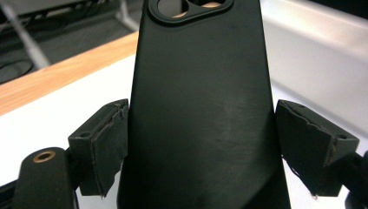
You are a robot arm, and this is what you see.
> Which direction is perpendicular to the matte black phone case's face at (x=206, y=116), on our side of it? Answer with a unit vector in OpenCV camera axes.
(-0.04, -0.35, -0.94)
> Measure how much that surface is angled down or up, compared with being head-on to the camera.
17 deg up
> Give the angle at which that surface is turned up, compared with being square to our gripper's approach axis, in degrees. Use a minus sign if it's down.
38
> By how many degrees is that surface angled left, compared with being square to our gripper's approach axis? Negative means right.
3
